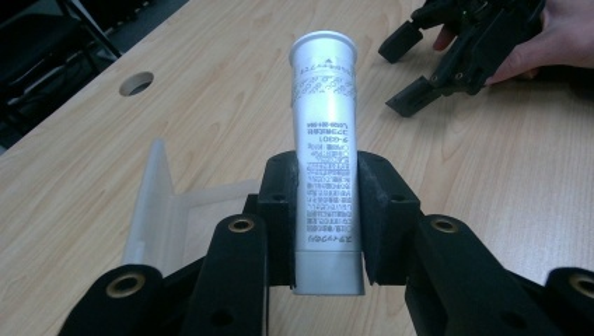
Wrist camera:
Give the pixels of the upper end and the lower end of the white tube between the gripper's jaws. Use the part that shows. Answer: (x=328, y=31) and (x=324, y=295)
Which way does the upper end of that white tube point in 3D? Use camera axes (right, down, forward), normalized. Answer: (0.04, -0.96, 0.28)
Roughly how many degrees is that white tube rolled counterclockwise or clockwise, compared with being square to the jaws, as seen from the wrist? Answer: 3 degrees clockwise
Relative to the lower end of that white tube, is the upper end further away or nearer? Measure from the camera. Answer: further away
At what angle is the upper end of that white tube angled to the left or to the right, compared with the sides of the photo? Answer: 1 degree to the right
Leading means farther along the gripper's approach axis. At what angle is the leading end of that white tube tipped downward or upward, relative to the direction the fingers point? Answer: 55 degrees upward
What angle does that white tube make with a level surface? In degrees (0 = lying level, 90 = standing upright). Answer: 18 degrees
